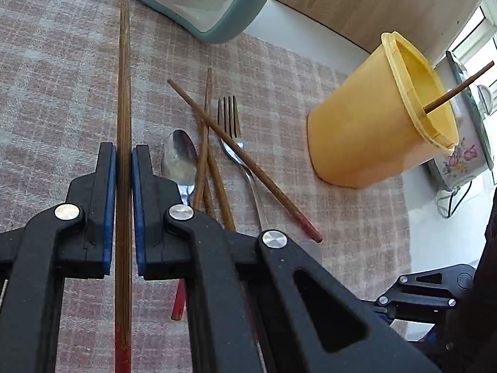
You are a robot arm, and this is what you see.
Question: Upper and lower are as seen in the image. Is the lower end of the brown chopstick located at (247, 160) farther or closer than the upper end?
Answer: farther

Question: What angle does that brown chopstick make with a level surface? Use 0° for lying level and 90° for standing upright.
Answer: 0°

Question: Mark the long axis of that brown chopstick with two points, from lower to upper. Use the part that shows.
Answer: (321, 241) and (168, 79)

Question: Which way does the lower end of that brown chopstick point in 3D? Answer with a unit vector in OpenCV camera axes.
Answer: (0.66, 0.69, 0.29)

